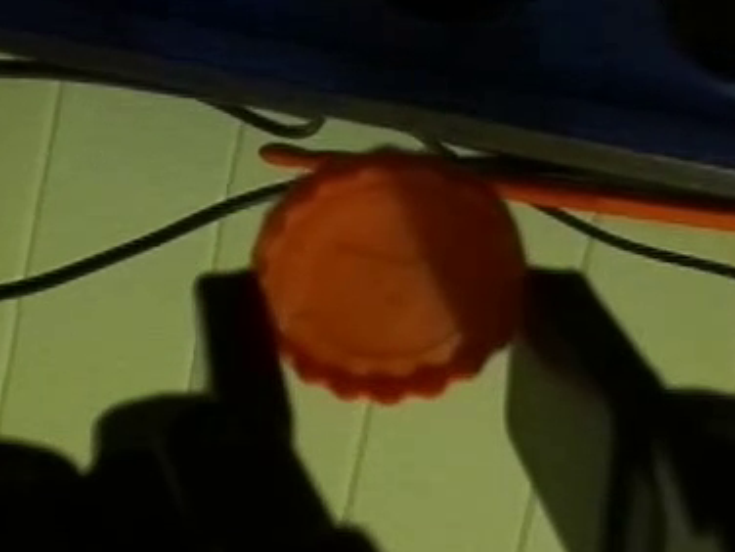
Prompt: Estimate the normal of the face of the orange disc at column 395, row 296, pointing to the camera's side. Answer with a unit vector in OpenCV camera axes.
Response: (0.15, -0.08, -0.99)

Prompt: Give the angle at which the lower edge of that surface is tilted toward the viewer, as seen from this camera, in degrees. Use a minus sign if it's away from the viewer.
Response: 4

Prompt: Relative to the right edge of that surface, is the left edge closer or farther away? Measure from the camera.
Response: closer

